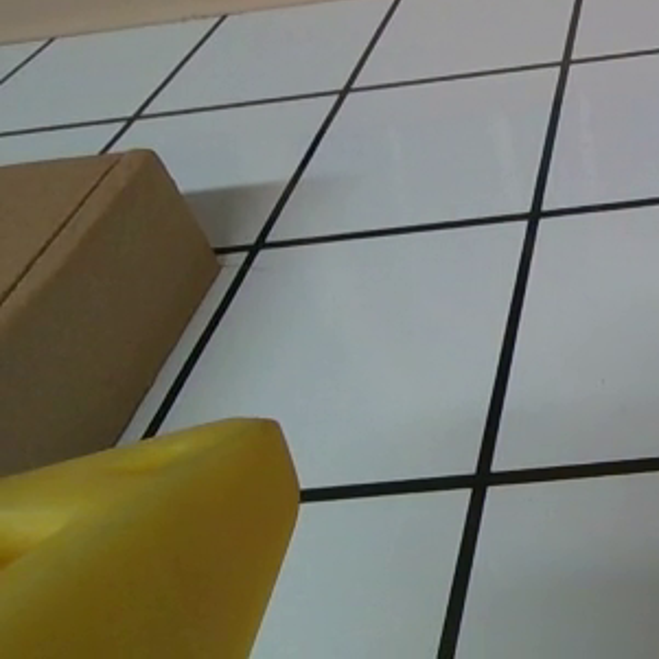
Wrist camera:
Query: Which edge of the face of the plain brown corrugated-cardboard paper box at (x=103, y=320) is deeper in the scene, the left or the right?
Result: the right edge
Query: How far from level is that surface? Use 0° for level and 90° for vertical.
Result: 89 deg
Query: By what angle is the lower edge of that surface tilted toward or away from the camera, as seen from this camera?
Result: 4 deg toward the camera
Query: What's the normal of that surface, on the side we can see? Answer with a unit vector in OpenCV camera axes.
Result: (0.89, -0.06, -0.44)
